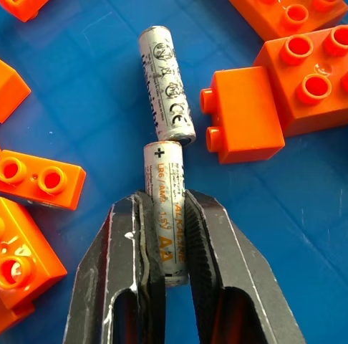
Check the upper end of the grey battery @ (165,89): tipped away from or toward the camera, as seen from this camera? away
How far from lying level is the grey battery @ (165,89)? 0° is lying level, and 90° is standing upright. 1 deg
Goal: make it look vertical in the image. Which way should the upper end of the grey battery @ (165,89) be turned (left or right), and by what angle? turn it right by 13 deg
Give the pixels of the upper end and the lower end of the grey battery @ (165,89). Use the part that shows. (151,26) and (178,146)
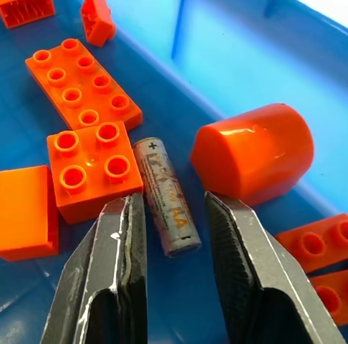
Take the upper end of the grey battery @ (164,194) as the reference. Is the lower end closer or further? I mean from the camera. closer
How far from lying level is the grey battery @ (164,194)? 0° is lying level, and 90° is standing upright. 5 deg
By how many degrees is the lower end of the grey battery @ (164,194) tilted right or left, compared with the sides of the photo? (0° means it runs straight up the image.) right by 18 deg
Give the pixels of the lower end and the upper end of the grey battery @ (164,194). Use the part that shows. (183,252) and (145,138)
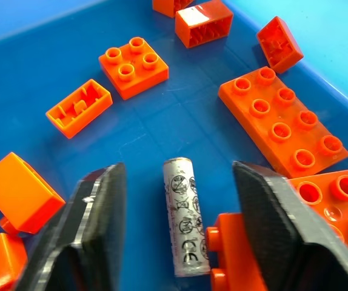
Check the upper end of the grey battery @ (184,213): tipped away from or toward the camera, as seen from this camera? away
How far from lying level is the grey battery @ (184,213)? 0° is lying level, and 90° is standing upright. 1 deg
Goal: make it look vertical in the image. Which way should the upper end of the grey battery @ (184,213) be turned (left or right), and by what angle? turn it right by 10 deg
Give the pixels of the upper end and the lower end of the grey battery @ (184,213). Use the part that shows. (175,158) and (195,275)
